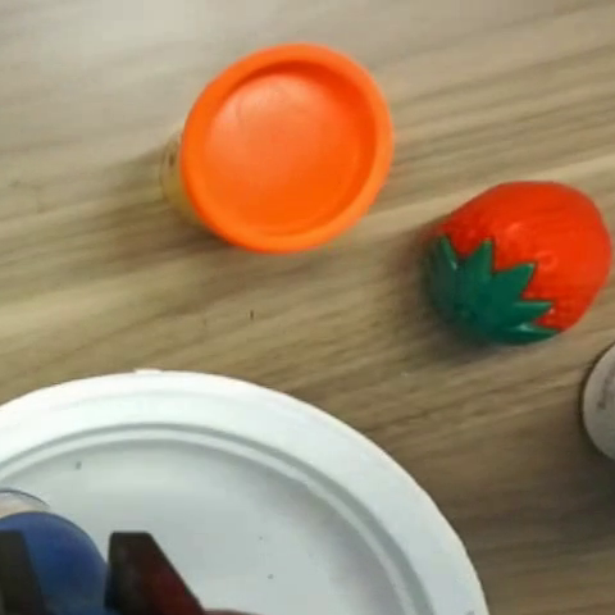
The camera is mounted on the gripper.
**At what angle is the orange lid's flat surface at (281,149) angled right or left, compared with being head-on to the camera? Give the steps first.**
Normal (right, down, forward): (0.39, 0.00, -0.92)
Result: 21° right

